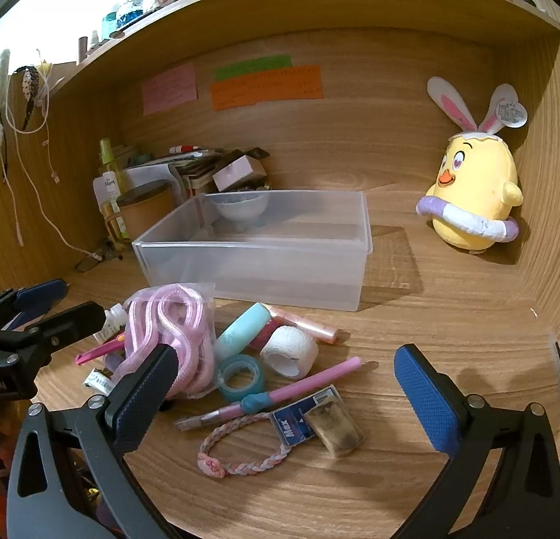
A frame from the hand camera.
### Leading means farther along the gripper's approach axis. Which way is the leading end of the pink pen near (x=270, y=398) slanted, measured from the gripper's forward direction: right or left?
right

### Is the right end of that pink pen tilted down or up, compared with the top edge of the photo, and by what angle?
up by 20 degrees

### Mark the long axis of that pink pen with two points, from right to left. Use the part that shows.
(x=361, y=360) and (x=175, y=426)

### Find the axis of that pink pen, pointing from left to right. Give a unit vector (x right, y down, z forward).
x=0.93, y=-0.31, z=0.18

